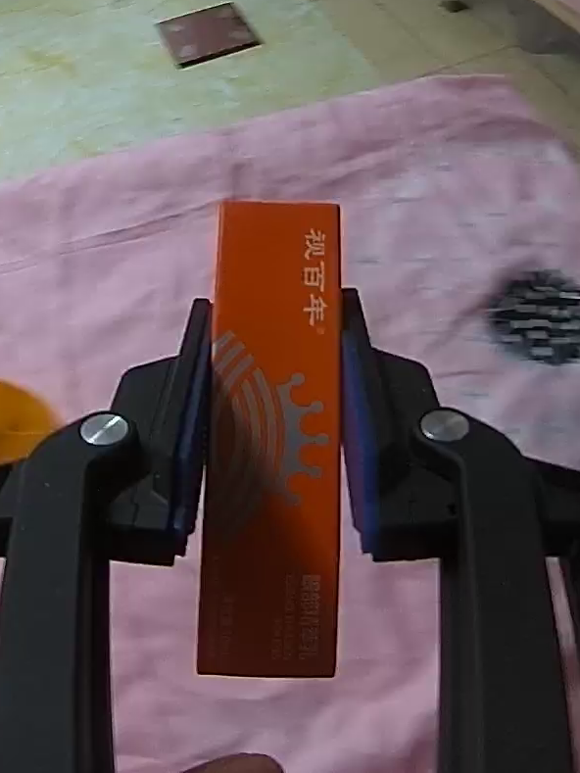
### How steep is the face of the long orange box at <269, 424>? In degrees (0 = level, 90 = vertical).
13 deg.

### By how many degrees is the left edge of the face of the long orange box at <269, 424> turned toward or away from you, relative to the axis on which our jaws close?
Away by 1 deg.

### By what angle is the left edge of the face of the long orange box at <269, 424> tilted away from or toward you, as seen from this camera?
0 deg.

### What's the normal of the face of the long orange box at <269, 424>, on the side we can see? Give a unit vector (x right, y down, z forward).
(0.02, -0.19, -0.98)

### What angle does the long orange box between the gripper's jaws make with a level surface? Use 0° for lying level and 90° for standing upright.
12 deg.

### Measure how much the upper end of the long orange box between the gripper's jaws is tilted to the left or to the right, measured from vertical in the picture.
Right by 3 deg.

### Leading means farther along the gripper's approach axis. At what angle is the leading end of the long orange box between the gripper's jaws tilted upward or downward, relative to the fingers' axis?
Up by 43 deg.

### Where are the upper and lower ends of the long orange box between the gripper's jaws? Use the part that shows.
<283, 201> and <262, 678>

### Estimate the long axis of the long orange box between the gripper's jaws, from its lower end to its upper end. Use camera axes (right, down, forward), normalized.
(0.03, -0.98, 0.19)

